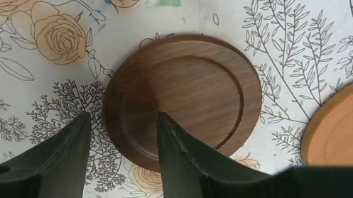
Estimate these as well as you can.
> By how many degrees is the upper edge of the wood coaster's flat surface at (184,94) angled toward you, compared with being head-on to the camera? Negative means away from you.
29
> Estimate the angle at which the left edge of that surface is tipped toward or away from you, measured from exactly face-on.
Toward by 14°
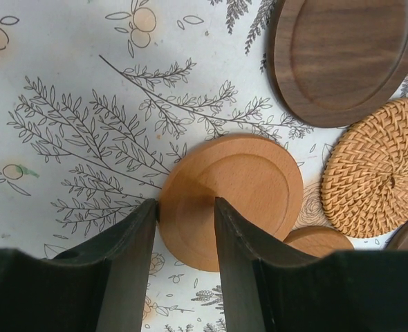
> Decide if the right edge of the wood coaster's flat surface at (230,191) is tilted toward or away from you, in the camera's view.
Away
